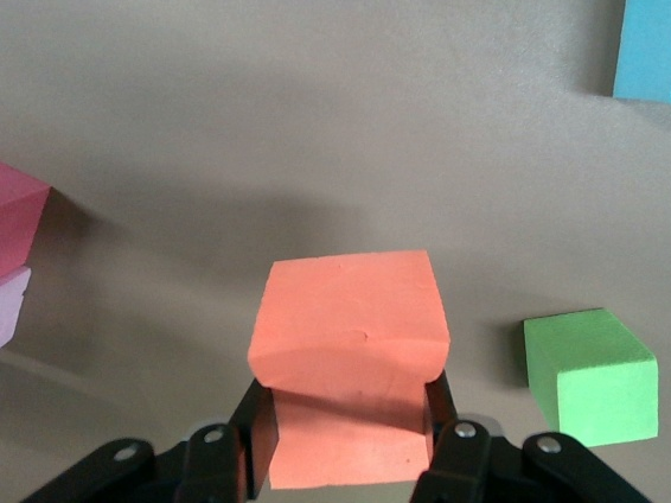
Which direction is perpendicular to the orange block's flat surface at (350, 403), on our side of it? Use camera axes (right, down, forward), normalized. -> [-0.07, 0.41, -0.91]
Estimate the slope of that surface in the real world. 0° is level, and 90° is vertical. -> 2 degrees
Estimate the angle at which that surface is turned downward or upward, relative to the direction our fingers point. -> 14 degrees down
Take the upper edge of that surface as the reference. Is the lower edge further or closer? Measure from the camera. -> further
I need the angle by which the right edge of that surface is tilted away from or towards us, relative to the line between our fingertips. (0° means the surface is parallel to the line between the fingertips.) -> 1 degree away
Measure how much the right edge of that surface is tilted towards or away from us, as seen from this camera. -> 3 degrees towards
